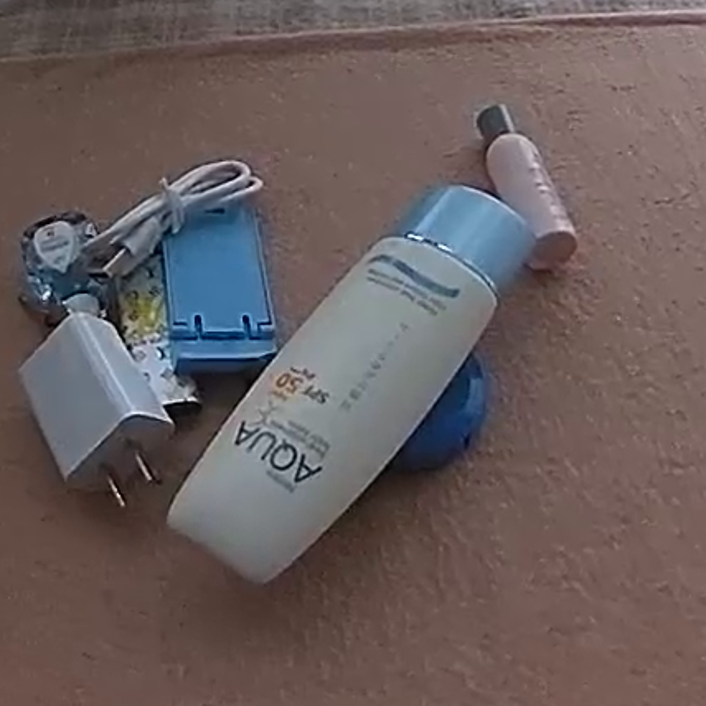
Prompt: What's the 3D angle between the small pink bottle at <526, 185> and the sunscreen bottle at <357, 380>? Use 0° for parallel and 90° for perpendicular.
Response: 50°.

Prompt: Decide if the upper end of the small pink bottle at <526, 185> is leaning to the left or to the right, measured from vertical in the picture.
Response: Left.

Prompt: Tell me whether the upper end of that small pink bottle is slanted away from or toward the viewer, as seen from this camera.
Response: Away.

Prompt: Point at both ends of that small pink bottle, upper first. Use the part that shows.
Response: <482, 108> and <569, 262>

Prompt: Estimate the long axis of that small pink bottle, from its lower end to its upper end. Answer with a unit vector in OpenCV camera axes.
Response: [-0.25, -0.77, 0.59]

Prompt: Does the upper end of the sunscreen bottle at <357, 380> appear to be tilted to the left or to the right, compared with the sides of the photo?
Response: Right.

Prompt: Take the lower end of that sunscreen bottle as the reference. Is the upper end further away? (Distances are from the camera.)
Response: Yes.

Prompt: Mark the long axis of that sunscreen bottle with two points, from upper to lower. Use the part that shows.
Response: <495, 195> and <213, 560>

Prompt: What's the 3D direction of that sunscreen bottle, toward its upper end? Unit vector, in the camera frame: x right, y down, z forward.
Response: [0.56, -0.73, 0.39]

